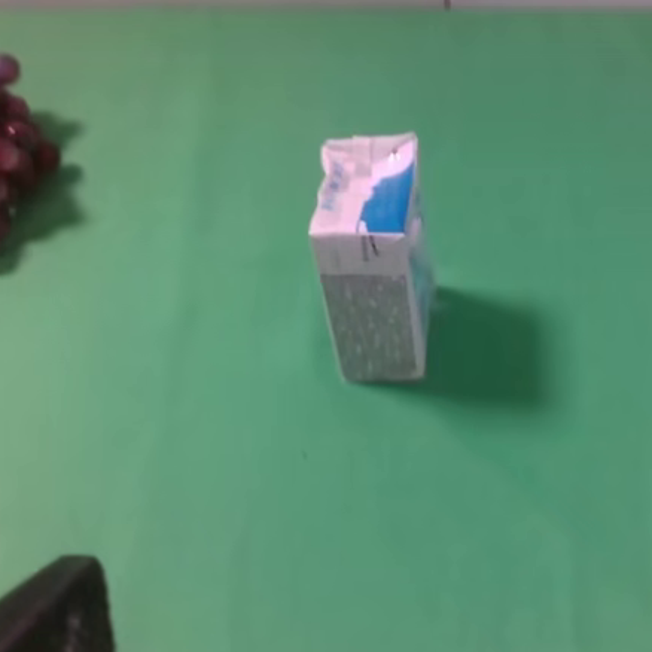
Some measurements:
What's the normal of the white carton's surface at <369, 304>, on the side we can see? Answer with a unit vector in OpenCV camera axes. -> [-0.10, 0.78, -0.62]
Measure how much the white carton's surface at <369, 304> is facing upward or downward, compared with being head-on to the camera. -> Down by 50°
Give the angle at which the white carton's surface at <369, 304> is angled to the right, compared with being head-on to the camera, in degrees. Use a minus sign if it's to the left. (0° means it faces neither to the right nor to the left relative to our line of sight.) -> -7
